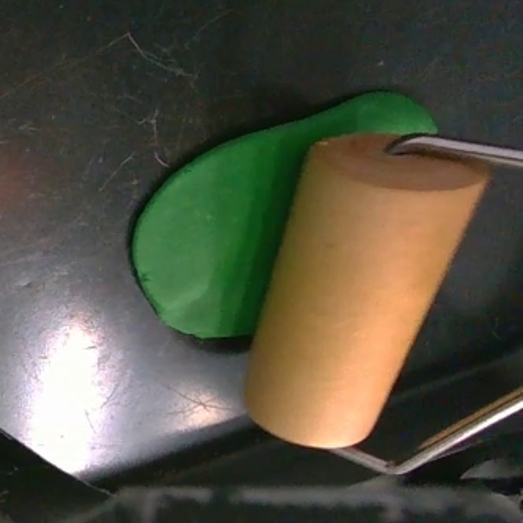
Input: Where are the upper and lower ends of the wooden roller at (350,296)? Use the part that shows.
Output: (396,136) and (306,446)
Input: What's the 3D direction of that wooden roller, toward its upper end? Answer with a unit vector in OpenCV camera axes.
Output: [0.14, -0.86, -0.49]
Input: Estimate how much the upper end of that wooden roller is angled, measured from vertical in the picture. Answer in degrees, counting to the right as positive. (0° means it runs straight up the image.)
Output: 16
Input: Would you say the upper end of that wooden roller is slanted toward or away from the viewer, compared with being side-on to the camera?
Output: Toward.
